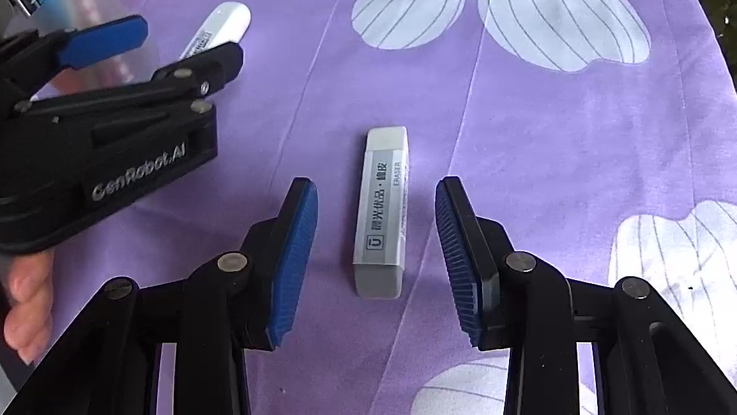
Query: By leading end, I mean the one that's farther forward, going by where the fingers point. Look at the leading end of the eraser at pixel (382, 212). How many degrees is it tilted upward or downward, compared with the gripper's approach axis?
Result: 39° up
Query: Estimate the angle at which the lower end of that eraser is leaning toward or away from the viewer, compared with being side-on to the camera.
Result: 19° toward
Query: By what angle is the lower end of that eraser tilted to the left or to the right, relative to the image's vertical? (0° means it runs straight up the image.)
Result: 4° left
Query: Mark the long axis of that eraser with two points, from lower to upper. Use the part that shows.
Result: (375, 297) and (388, 126)
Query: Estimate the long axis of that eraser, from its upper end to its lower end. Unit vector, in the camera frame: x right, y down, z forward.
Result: [-0.09, 0.94, -0.32]
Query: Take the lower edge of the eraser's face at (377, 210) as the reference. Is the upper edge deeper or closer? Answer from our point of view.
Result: deeper
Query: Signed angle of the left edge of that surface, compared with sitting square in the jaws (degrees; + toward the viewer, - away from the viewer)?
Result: -16
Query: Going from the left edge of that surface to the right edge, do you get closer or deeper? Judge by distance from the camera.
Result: closer
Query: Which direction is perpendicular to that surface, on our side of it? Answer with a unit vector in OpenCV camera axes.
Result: [-0.29, -0.35, -0.89]
